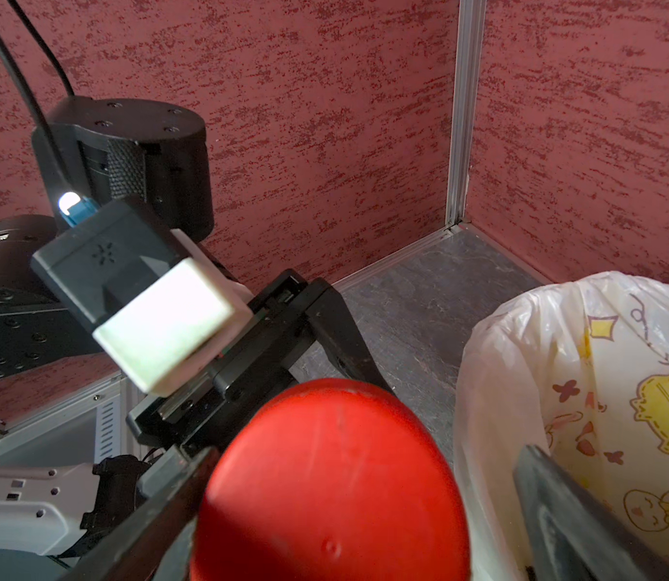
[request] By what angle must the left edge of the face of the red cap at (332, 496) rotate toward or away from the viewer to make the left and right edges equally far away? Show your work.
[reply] Normal (right, down, forward): (-0.07, -0.24, -0.97)
Result: Turn it 4° toward the viewer
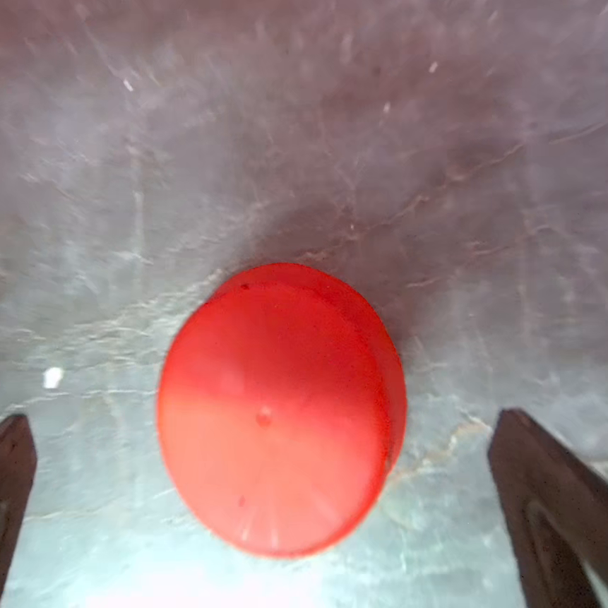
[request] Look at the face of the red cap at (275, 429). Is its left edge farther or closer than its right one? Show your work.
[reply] Normal (right, down, forward): (-0.15, 0.11, -0.98)
Result: Farther
